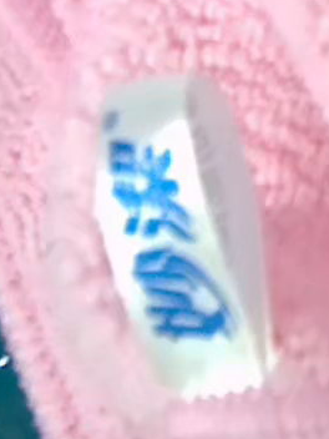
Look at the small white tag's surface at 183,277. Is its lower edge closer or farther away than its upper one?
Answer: farther away
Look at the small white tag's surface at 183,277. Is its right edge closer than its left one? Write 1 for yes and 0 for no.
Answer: 1
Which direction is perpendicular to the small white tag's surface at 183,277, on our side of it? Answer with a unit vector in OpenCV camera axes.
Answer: x=-0.56, y=0.46, z=-0.69
